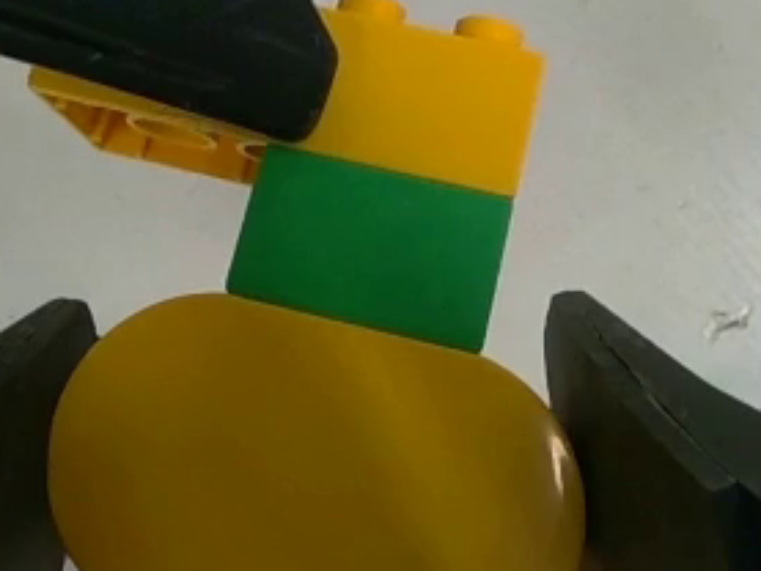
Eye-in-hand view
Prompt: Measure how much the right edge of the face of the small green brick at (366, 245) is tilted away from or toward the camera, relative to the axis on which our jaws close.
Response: 0 degrees

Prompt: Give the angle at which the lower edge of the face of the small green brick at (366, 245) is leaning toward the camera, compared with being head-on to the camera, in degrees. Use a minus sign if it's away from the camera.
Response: 9

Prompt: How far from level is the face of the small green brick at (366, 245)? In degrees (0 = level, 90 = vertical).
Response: 13 degrees

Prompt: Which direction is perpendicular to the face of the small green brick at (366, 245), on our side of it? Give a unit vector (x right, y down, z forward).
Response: (0.02, -0.12, -0.99)

